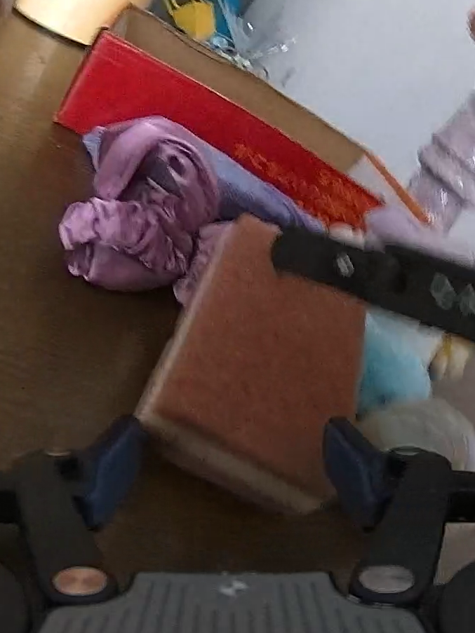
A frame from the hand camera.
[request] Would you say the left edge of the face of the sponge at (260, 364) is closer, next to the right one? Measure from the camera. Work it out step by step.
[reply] Normal (right, down, forward): (0.48, -0.43, -0.77)
Result: yes
